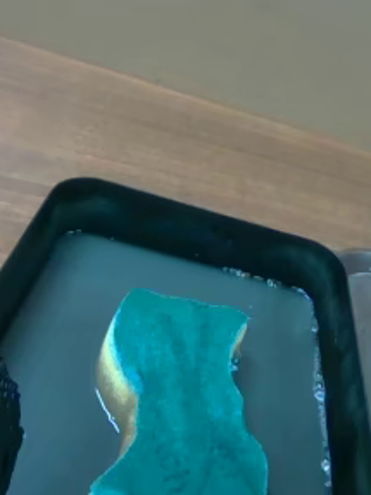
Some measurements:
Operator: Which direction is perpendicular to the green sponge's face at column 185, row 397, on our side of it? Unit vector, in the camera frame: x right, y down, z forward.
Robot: (0.25, -0.75, -0.61)
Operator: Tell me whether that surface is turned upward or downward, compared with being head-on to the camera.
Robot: upward
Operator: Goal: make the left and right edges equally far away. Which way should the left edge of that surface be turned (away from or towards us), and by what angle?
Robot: turn it away from us by 17 deg
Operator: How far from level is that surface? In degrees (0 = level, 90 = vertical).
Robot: 1 deg
